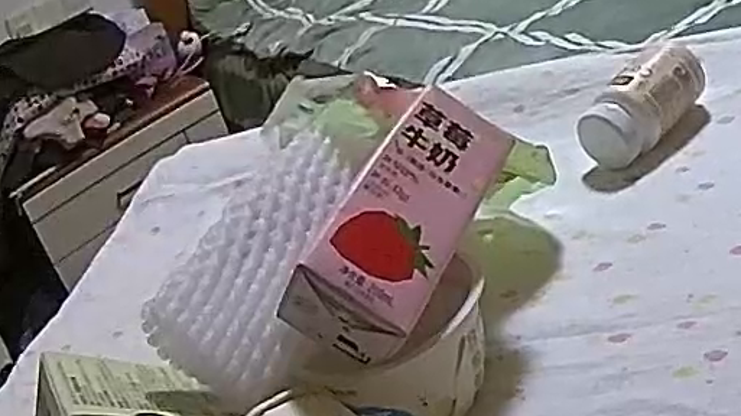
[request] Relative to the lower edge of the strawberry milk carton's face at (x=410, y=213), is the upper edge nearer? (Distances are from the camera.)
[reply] Nope
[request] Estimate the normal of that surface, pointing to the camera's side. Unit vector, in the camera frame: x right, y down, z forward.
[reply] [0.32, -0.52, -0.79]
